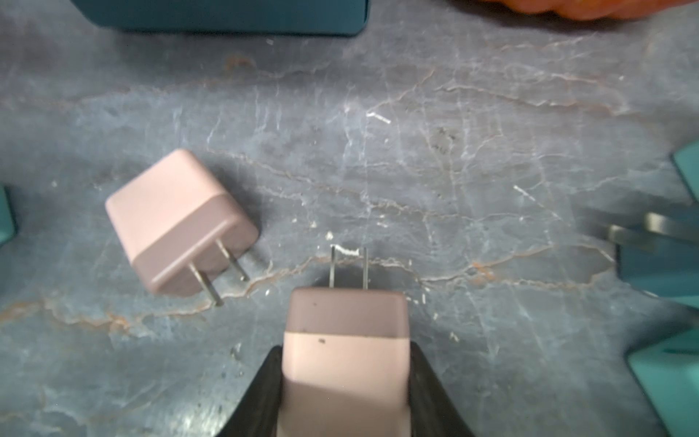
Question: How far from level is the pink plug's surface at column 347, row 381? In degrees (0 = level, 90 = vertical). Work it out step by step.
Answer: Normal (right, down, forward): [0.00, -0.23, -0.97]
Up: [-0.01, -0.35, -0.94]
Result: 7°.

